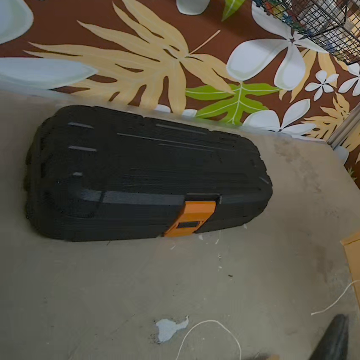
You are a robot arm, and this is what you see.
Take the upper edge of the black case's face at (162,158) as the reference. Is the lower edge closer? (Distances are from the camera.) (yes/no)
Yes.

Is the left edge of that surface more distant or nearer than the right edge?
Nearer.

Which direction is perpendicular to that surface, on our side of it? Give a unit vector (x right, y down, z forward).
[0.43, -0.63, -0.65]

